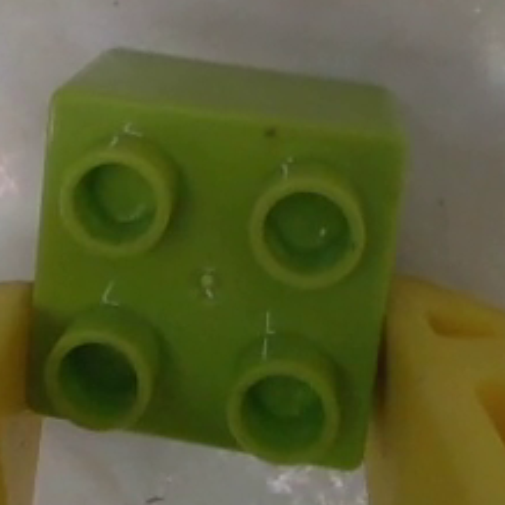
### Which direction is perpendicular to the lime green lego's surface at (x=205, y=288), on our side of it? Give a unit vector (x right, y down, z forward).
x=-0.09, y=0.37, z=-0.92

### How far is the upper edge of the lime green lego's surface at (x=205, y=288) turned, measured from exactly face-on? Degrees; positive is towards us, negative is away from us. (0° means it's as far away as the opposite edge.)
24

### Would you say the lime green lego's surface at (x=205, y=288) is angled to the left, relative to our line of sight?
yes

